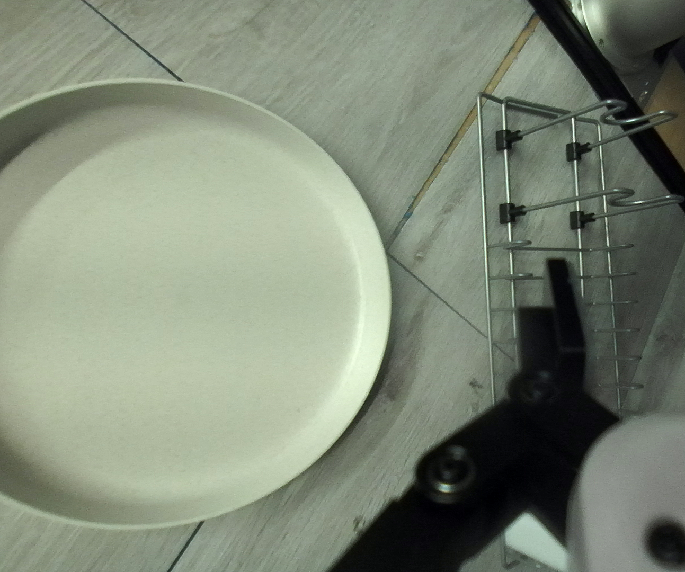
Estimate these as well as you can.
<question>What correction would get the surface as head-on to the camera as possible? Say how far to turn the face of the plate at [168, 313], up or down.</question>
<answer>Turn it down by 2°</answer>
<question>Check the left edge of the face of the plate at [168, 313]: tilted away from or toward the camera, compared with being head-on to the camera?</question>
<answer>Toward</answer>
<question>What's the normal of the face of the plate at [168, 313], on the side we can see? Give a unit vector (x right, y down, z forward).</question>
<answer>(0.40, -0.08, -0.91)</answer>
